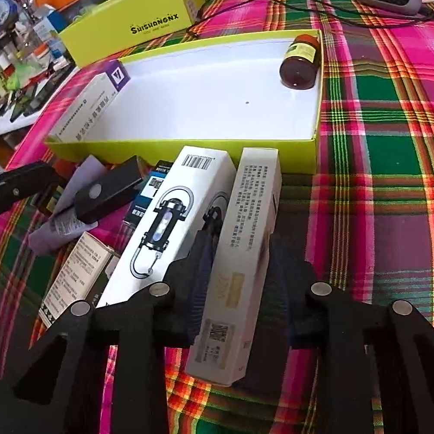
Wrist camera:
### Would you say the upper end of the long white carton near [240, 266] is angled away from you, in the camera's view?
Yes.

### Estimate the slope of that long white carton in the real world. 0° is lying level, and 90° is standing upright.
2°.

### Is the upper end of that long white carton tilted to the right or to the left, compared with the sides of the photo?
Right.

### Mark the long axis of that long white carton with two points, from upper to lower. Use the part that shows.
[264, 147] and [214, 383]

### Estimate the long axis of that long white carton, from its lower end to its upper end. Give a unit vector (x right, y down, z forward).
x=0.24, y=-0.88, z=0.42

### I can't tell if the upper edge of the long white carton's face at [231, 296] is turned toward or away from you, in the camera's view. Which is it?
Away.

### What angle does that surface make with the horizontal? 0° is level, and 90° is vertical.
2°.

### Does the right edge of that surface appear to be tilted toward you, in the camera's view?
Yes.

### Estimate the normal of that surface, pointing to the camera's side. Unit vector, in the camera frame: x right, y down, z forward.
x=-0.28, y=-0.45, z=-0.85

